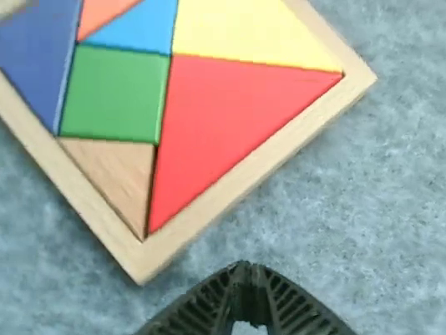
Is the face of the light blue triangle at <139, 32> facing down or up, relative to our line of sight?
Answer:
Up
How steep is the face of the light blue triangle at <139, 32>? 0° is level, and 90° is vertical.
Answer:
2 degrees
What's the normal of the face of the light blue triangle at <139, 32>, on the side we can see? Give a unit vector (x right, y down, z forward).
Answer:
(-0.03, -0.28, -0.96)
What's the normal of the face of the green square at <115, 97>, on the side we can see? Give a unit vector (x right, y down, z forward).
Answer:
(-0.04, -0.28, -0.96)
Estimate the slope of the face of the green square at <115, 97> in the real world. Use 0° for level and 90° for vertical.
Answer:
2 degrees
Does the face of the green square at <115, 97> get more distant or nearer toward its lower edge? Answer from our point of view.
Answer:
Nearer
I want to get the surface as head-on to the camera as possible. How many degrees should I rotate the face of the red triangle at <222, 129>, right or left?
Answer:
Turn it 1 degree right
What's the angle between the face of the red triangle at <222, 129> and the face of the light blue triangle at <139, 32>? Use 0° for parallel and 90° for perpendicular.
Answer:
1 degree
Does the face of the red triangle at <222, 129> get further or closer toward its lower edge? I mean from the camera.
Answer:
Closer
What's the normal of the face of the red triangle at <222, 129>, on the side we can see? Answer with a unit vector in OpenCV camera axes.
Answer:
(-0.01, -0.28, -0.96)
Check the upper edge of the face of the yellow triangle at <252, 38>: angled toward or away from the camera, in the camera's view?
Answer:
Away from the camera
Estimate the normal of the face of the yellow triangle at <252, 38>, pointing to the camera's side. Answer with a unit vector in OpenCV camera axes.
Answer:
(-0.01, -0.28, -0.96)
